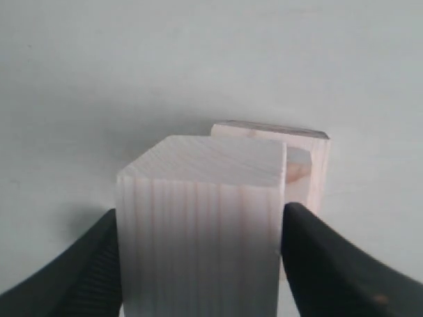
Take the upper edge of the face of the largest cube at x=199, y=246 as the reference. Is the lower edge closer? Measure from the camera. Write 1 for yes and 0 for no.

0

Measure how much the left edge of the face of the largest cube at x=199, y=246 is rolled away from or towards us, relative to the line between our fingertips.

9° away from us.

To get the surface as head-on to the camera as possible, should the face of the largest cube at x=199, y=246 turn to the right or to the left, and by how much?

Turn it 9° to the right.

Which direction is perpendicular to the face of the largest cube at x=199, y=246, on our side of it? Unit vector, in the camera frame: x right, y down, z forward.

[-0.10, 0.22, -0.97]

